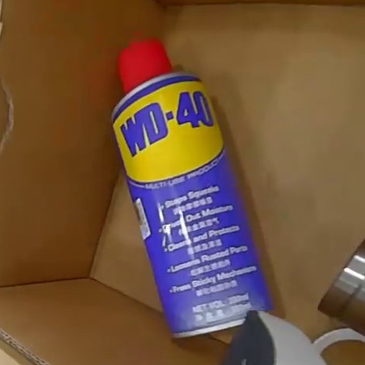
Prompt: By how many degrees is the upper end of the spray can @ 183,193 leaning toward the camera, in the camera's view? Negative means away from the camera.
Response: -12

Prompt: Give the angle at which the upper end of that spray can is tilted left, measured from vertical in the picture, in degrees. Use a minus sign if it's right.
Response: 15

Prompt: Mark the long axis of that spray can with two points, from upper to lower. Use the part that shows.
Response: 141,39 and 217,330

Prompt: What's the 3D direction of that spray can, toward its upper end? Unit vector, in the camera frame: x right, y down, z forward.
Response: [-0.28, -0.94, 0.22]

